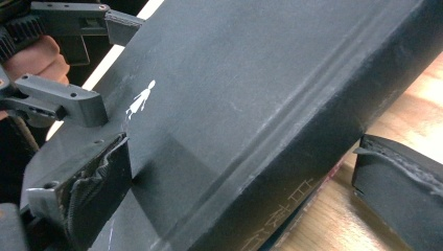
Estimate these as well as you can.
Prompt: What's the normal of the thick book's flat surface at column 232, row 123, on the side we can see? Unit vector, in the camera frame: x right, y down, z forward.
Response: (-0.52, -0.40, -0.75)

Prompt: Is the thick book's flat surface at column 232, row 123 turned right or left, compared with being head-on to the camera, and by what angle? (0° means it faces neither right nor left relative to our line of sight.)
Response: 32 deg left.

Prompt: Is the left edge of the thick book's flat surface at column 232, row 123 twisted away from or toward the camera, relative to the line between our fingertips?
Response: Away.

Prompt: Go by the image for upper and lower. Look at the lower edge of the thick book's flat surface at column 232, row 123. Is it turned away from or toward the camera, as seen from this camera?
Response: Toward.

